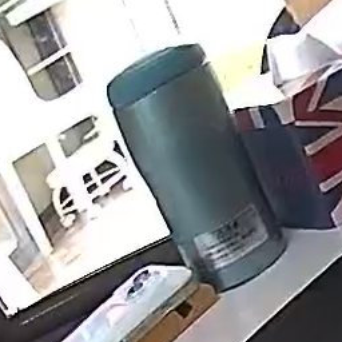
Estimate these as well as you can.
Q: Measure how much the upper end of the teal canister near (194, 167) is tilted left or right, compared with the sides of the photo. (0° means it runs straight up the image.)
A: Left by 23°.
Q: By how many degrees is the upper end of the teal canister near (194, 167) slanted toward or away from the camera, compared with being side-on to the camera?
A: Toward by 10°.
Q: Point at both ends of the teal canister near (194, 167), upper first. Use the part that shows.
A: (149, 53) and (244, 281)
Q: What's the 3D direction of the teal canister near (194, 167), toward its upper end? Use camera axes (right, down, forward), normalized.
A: [-0.43, -0.89, -0.16]
